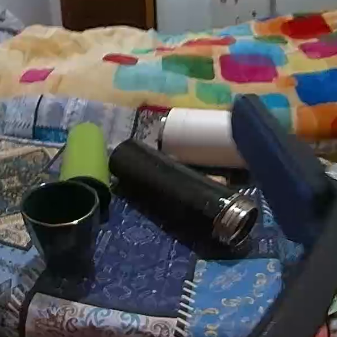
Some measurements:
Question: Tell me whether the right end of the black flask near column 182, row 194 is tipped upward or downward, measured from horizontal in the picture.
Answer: Down.

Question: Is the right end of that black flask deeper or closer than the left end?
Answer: Closer.

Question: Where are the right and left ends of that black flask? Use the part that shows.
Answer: column 252, row 234 and column 114, row 149

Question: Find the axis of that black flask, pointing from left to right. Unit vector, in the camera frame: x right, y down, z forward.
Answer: x=0.68, y=0.43, z=-0.60

